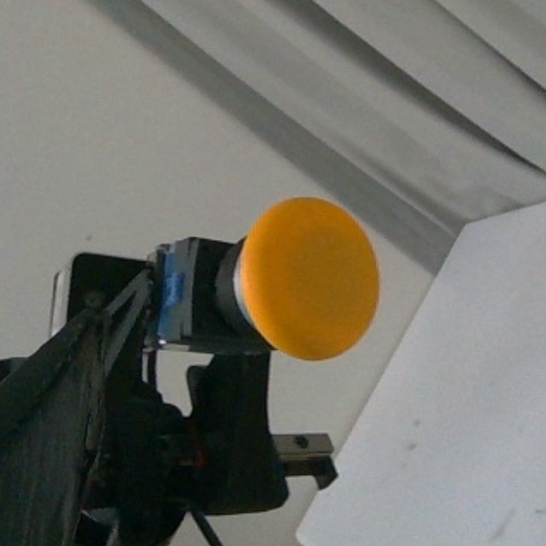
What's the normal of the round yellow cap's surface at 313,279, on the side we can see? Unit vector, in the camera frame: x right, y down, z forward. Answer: x=0.32, y=-0.14, z=-0.94
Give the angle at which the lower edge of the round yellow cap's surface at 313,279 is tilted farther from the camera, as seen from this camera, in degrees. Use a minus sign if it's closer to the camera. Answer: -8
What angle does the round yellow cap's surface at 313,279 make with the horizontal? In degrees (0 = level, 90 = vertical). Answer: 89°
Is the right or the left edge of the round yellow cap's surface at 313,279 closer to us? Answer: The left edge
